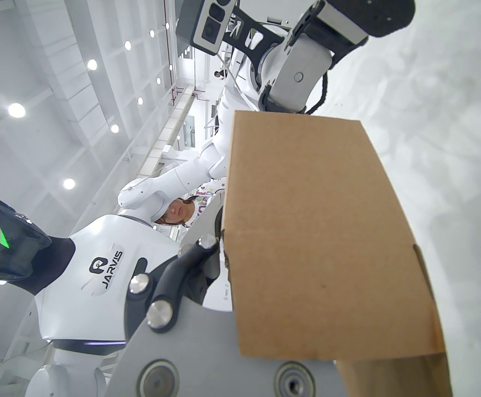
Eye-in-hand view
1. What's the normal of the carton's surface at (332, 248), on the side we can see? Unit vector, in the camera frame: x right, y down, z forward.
x=0.09, y=-0.48, z=-0.87
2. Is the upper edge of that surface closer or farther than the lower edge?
Farther
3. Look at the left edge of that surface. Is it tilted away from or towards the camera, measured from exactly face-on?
Towards the camera
